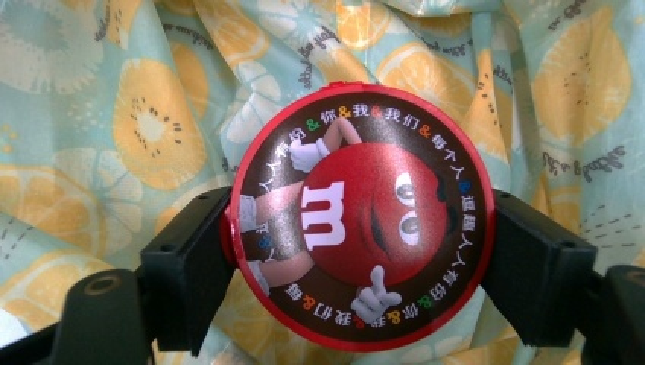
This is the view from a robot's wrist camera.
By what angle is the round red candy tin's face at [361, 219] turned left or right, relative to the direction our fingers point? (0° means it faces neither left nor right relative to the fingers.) 0°
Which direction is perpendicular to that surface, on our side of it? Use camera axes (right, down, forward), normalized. x=0.00, y=0.00, z=-1.00
